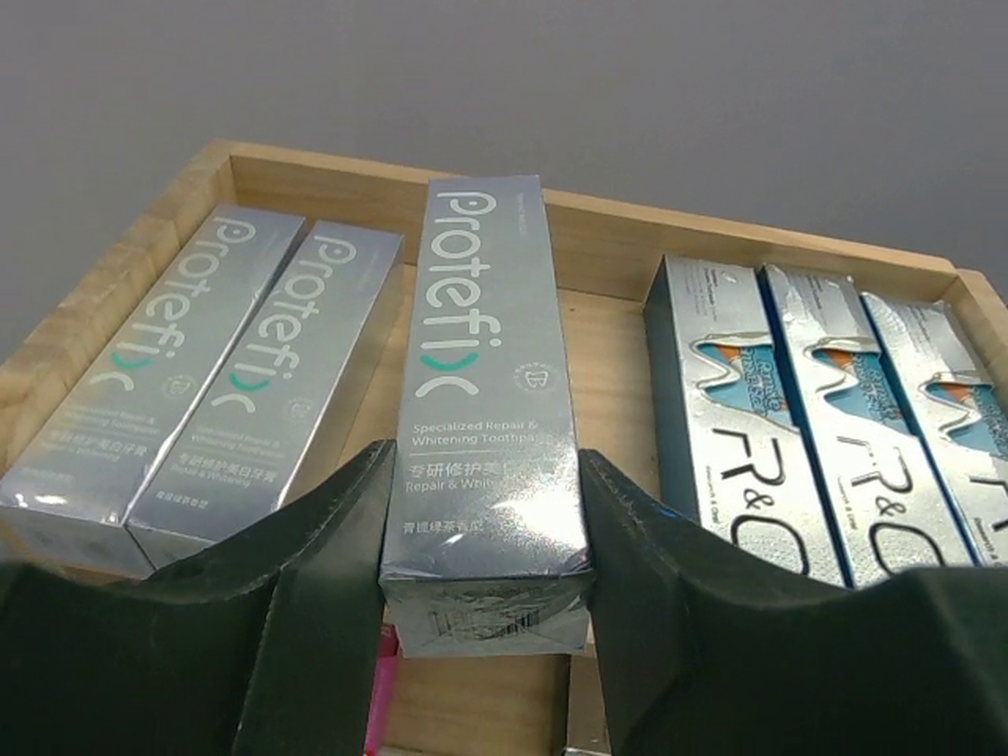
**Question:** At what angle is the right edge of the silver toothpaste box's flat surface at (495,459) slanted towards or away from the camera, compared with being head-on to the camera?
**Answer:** 2° towards

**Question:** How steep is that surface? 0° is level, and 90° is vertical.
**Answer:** 9°

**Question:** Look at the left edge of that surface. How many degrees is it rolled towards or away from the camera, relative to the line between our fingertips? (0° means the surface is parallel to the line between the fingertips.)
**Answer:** 2° away

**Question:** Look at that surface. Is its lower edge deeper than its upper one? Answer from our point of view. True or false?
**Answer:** false

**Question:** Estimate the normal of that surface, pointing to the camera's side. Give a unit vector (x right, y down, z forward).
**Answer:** [-0.02, -0.68, -0.73]

